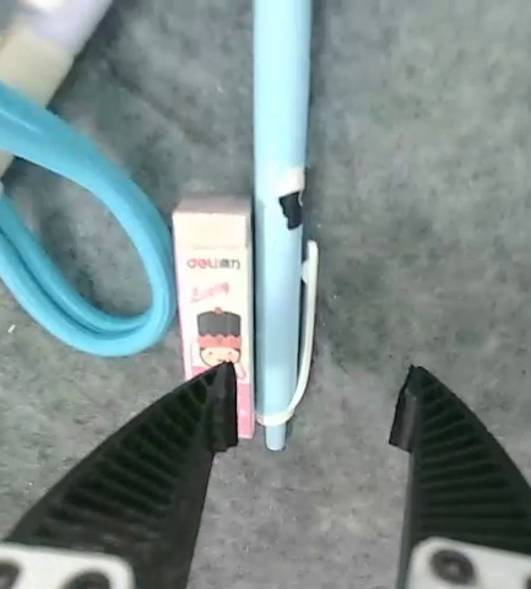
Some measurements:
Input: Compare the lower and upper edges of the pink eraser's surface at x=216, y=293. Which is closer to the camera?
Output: upper
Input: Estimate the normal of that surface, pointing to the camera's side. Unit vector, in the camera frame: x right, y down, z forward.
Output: (-0.06, 0.42, -0.90)
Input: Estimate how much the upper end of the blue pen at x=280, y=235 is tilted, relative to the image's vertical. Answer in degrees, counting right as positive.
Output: 0
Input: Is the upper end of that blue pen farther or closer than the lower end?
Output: closer
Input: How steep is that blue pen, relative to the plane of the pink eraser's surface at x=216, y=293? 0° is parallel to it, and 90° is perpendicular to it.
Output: 1 deg
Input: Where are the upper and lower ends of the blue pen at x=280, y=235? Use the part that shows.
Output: x=280, y=0 and x=280, y=449
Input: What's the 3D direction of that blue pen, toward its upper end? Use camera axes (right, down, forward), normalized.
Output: (-0.01, -0.91, -0.41)
